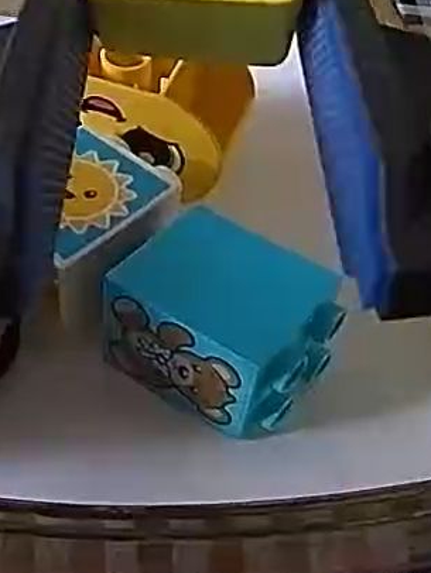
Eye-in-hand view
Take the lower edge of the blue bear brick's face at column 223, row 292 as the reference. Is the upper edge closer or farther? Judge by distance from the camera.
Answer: farther
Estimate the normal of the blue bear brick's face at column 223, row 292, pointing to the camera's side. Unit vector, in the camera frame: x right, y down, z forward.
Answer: x=0.08, y=-0.62, z=-0.78
